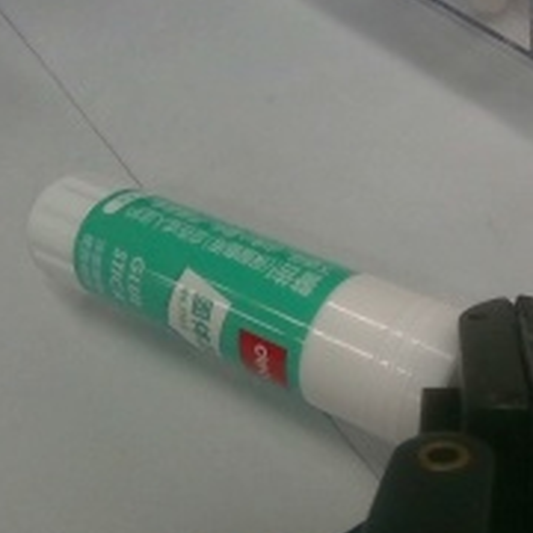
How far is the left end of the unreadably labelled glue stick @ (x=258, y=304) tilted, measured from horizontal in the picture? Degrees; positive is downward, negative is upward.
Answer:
-24
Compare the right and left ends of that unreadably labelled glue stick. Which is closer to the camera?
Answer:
the right end
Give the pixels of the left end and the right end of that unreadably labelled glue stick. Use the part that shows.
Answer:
(x=35, y=205) and (x=447, y=387)
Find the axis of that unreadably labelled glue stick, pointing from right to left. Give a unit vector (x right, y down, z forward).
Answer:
[-0.76, -0.32, 0.56]
